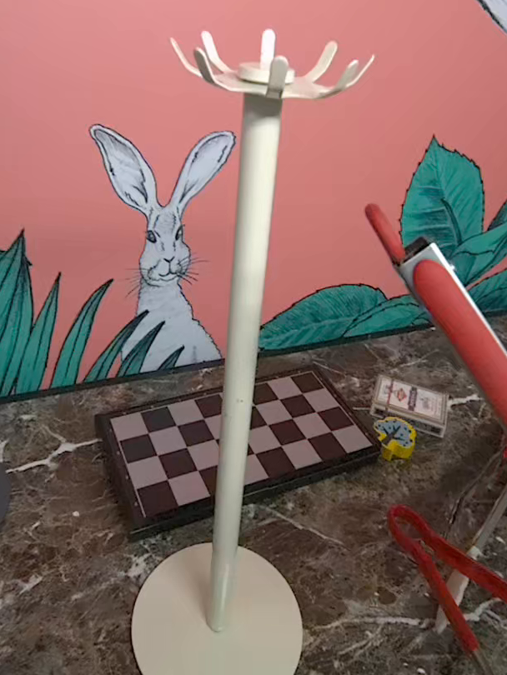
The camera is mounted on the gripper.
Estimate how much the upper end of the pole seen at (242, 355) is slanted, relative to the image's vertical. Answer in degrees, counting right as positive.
5
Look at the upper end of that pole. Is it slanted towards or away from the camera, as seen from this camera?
Towards the camera
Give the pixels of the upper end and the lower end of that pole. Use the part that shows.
(265, 95) and (216, 632)
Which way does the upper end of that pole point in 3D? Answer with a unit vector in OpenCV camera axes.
[0.09, -0.84, -0.53]
